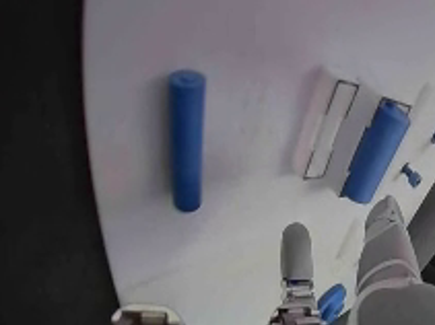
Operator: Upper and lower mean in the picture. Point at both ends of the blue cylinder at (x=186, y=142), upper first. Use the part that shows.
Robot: (x=188, y=70) and (x=189, y=211)
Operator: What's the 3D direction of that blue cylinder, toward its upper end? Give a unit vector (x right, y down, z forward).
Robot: x=0.03, y=-0.84, z=-0.55
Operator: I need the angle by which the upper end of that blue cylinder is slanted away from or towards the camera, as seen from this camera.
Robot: Towards by 31°
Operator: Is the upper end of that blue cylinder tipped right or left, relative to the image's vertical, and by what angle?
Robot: Left by 1°
